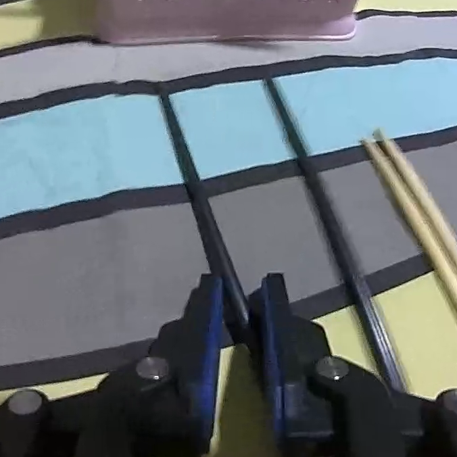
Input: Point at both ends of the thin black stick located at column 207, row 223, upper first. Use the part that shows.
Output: column 160, row 85 and column 257, row 360
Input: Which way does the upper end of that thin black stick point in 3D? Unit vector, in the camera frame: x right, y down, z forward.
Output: x=-0.32, y=-0.85, z=0.41
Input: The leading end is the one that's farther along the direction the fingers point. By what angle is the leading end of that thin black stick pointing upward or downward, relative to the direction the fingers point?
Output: Up by 42 degrees.
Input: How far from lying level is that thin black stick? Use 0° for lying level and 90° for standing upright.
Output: 0 degrees.
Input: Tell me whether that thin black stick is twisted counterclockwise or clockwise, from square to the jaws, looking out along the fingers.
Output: CCW.
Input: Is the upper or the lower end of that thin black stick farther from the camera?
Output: Upper.
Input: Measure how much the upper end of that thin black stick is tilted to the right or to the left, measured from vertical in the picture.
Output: Left by 19 degrees.
